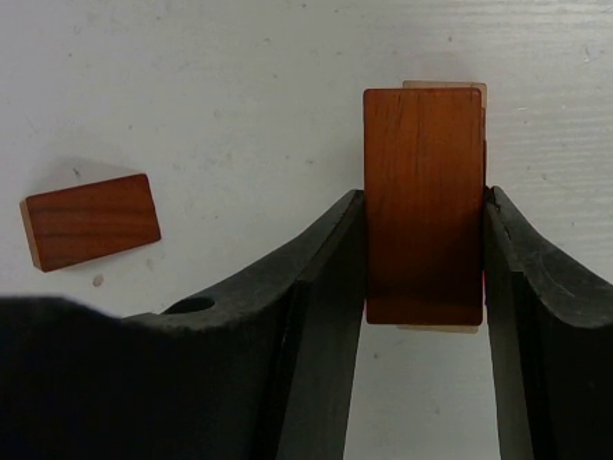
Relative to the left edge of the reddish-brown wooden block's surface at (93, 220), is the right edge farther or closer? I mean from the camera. Farther.
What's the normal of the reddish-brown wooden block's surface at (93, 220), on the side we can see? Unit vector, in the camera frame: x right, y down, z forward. [0.46, 0.00, -0.89]
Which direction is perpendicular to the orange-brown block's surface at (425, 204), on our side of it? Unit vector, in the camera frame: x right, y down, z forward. [-0.29, 0.24, -0.93]
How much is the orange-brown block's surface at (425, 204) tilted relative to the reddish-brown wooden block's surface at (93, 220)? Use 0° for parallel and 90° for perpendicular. 46°.
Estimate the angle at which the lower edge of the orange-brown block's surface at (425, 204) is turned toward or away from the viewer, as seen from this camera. 12° away from the viewer.
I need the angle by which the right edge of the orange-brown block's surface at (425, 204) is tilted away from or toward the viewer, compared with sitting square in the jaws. 2° toward the viewer.
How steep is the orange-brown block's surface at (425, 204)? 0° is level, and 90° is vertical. 3°.
